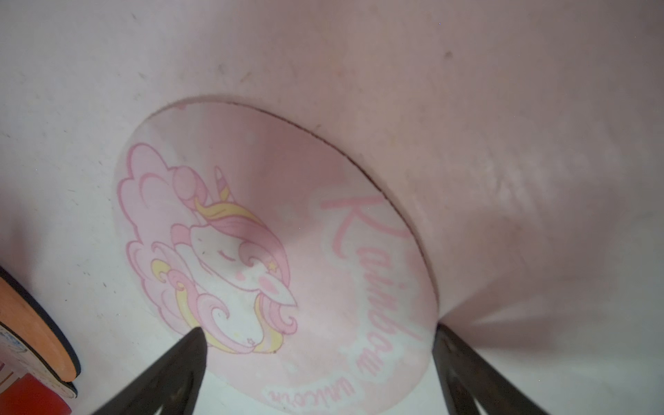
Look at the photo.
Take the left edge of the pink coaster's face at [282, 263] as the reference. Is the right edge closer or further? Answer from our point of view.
Closer.
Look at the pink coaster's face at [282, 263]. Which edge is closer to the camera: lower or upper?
The upper edge.
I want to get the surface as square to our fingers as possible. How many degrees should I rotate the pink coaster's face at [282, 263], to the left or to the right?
Turn it to the right by 19 degrees.
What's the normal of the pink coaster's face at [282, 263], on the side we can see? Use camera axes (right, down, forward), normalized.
(-0.29, 0.40, -0.87)
